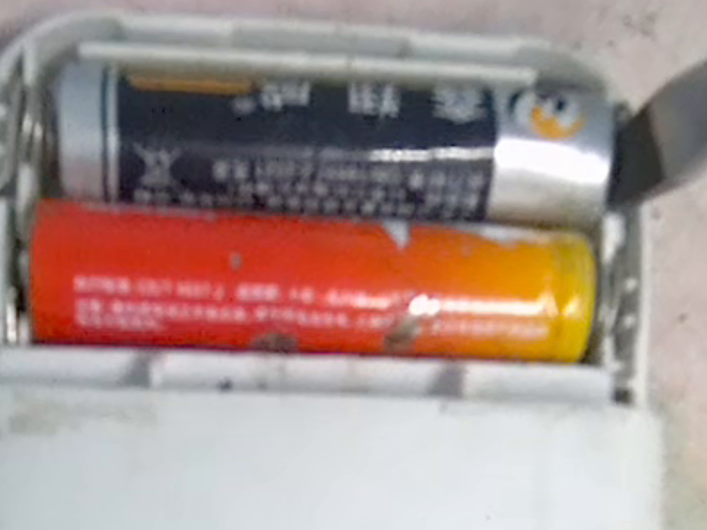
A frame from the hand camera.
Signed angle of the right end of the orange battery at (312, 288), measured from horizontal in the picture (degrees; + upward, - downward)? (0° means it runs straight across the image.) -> -2
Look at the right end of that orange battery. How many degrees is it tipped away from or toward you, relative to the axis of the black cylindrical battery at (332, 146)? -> Away from me by 2 degrees
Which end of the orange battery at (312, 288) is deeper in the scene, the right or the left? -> The right end
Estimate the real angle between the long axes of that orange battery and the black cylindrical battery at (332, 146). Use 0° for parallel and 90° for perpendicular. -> 2 degrees
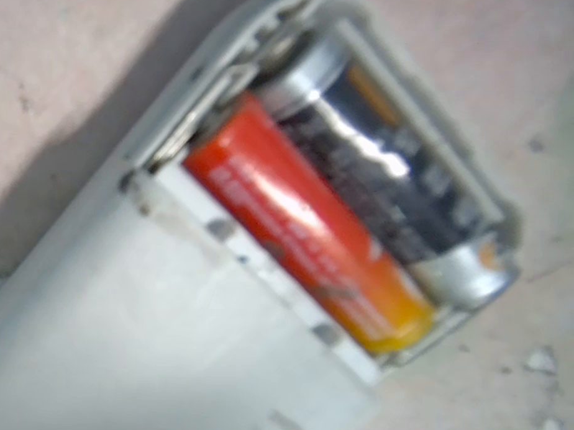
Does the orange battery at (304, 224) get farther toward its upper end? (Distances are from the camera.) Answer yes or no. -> No
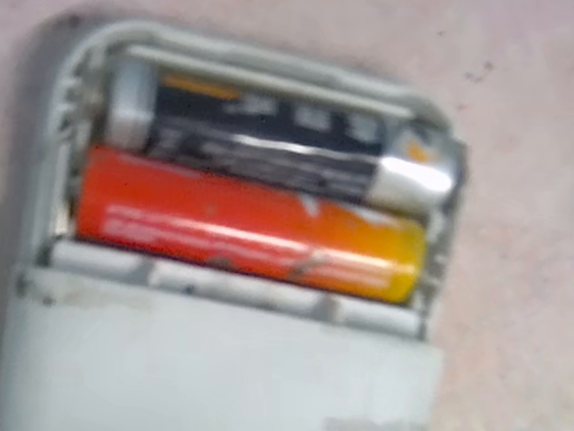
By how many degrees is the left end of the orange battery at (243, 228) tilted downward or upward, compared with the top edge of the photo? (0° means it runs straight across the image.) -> Upward by 14 degrees
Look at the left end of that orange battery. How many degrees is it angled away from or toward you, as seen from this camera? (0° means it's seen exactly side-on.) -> Toward me by 15 degrees
